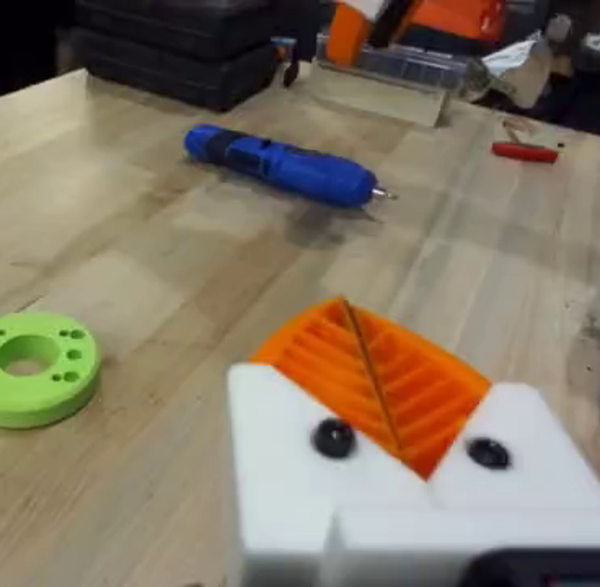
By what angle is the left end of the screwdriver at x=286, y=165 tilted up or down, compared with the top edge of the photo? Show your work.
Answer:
Ends: left x=186, y=134; right x=389, y=197
Result: up by 17°
